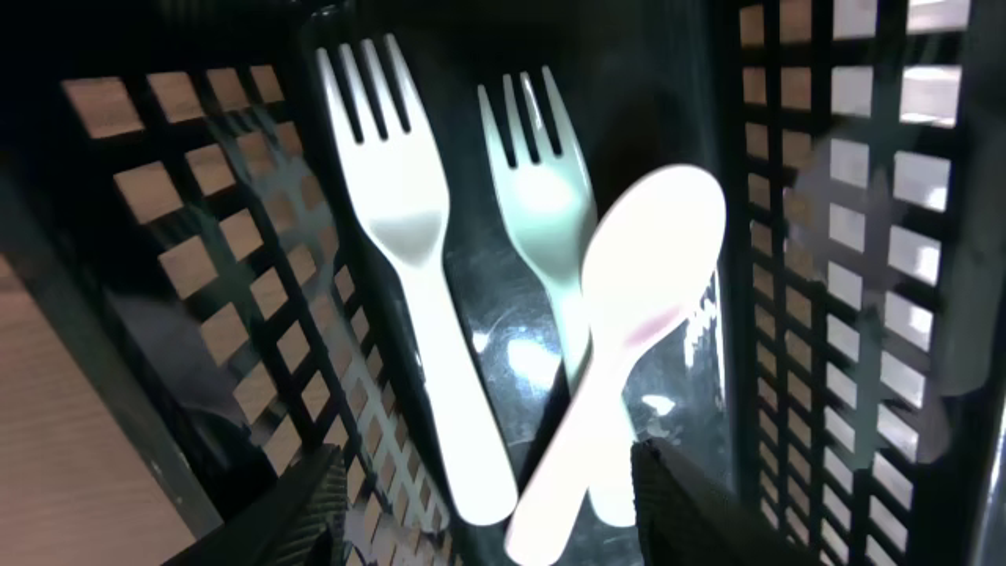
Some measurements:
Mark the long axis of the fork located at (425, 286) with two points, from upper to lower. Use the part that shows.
(358, 41) and (491, 523)
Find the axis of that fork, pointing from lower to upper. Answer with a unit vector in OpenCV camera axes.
x=-0.19, y=-0.90, z=-0.38
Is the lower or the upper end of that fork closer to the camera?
the upper end
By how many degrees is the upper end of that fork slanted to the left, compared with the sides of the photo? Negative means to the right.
15
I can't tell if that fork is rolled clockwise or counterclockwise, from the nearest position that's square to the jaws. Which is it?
counterclockwise
